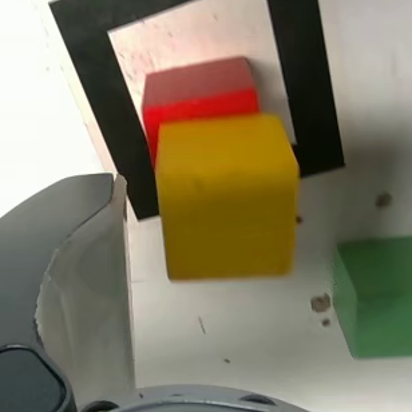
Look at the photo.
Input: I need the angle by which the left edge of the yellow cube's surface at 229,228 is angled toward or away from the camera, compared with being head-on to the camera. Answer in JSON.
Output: {"direction": "toward", "degrees": 6}
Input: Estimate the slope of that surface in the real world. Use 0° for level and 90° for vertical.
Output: 1 deg.
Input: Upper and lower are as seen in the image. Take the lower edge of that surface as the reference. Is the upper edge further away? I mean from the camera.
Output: No.
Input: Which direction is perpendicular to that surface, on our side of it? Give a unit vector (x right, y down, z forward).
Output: (0.05, 0.50, -0.86)
